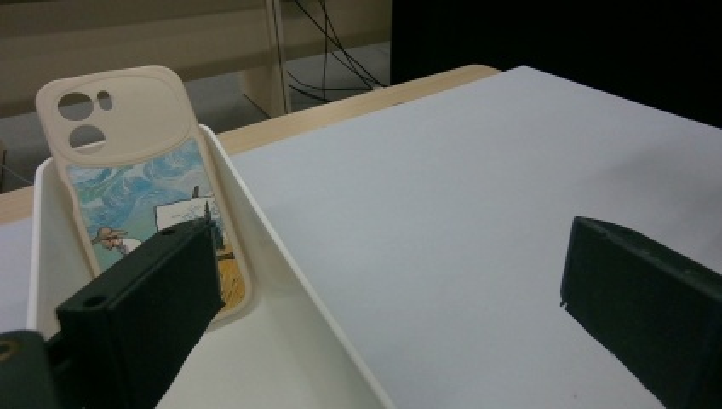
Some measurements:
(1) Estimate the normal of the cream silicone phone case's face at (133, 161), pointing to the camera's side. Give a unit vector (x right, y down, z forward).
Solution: (0.34, -0.15, -0.93)
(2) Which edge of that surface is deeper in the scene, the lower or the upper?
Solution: Upper
